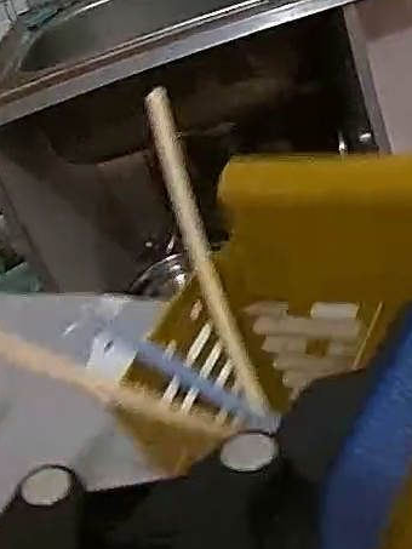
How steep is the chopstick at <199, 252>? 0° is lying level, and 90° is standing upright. 59°
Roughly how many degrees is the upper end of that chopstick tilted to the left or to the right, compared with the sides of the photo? 19° to the left
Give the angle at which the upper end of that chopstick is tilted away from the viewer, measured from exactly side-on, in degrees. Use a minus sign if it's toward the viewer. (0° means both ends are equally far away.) 0
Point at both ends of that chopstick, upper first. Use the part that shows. <152, 88> and <261, 411>
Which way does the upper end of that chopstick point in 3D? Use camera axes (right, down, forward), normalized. [-0.33, -0.94, -0.03]
